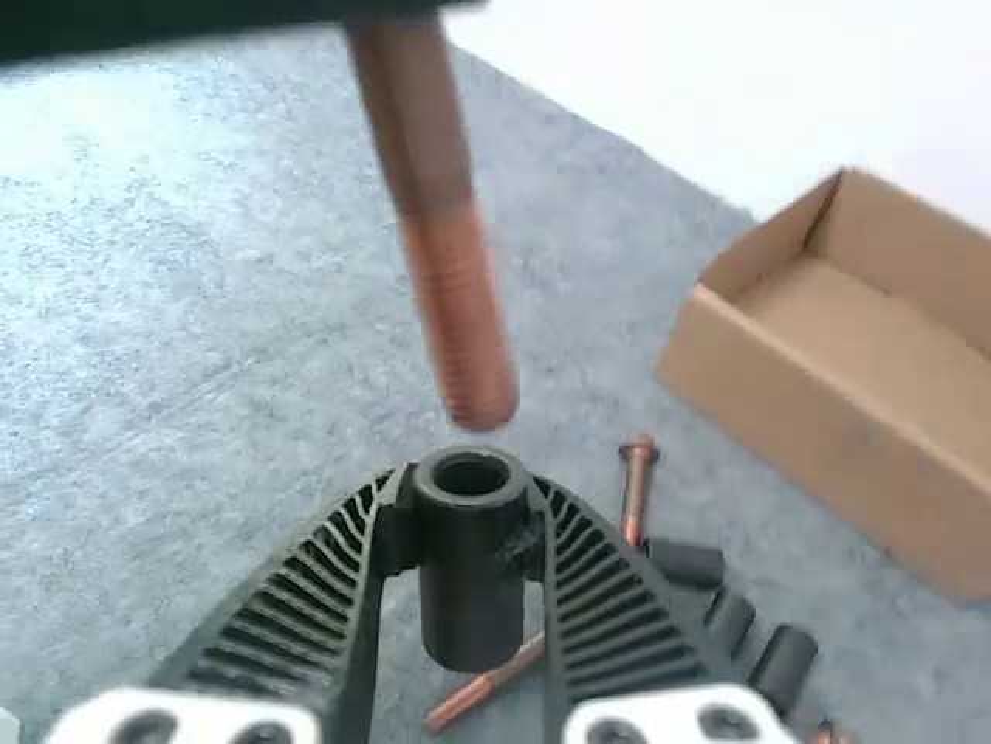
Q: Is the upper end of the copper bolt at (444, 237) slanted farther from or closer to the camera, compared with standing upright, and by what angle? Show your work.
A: Ends: upper (399, 17); lower (484, 430)
Axis, lower to upper (right, down, forward): x=-0.15, y=-0.83, z=-0.54
Up: x=0.11, y=-0.64, z=-0.76
Result: 17 degrees farther from the camera.
